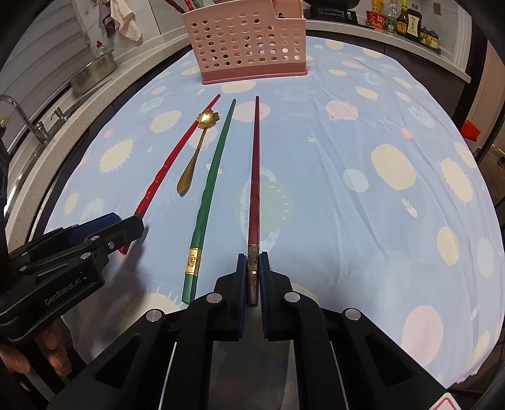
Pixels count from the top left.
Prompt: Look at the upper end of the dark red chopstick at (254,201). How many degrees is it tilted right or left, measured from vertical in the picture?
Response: 2 degrees right

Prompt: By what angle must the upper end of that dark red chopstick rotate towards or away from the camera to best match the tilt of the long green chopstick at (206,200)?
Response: 0 degrees

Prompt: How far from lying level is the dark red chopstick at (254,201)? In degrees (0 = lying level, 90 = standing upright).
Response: 1 degree

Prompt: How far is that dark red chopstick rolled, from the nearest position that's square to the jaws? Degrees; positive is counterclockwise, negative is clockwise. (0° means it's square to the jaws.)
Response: -2

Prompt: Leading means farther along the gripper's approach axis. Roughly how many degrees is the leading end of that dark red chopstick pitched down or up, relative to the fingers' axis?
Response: 46 degrees up

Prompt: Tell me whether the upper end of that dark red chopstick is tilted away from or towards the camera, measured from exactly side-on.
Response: away

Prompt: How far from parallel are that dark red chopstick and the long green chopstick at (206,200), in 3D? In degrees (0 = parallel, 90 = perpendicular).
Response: 3 degrees

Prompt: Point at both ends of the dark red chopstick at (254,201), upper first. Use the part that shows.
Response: (257,96) and (251,306)

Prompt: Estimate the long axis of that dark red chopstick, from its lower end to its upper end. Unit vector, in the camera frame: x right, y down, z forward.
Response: [0.03, -0.85, 0.53]

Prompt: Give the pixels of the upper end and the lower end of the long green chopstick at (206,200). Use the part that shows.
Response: (235,99) and (187,304)

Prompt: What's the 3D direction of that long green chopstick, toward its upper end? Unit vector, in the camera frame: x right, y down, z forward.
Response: [0.08, -0.85, 0.52]

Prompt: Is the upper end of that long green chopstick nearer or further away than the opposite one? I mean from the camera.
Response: further away

